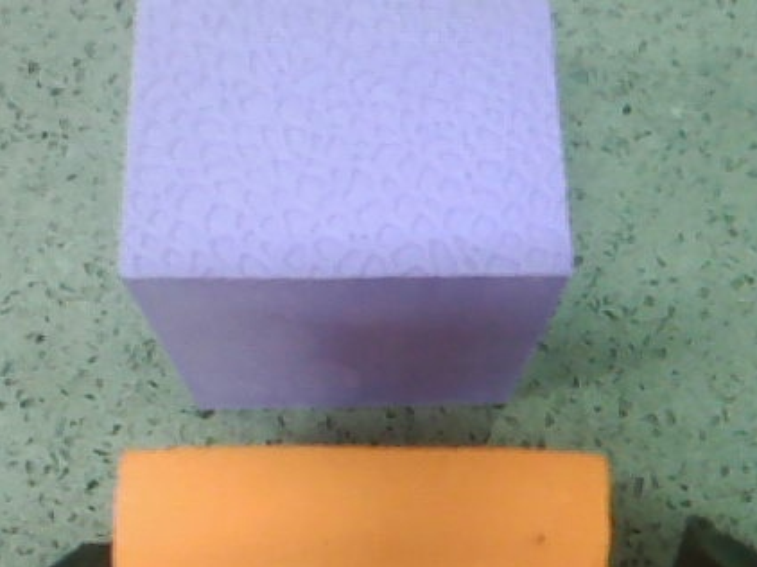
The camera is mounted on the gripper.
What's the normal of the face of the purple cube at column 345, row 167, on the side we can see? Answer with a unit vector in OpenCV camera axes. (0.00, -0.42, -0.91)
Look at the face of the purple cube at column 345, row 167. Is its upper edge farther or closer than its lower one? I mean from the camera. farther
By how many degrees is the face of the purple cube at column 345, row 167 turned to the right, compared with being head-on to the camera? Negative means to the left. -2
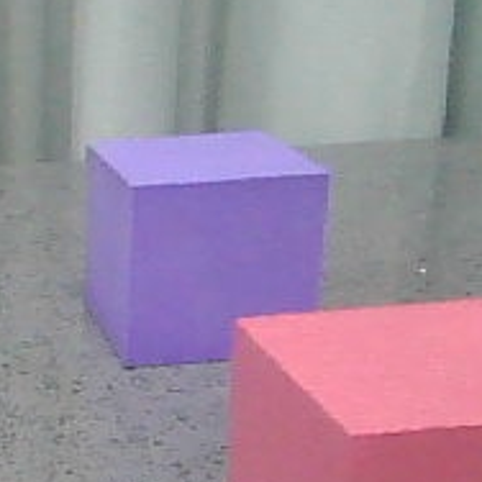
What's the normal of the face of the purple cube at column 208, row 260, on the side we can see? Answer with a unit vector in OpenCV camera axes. (0.31, 0.31, -0.90)
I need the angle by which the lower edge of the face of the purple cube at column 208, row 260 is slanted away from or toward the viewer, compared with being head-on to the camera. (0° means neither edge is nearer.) 20° away
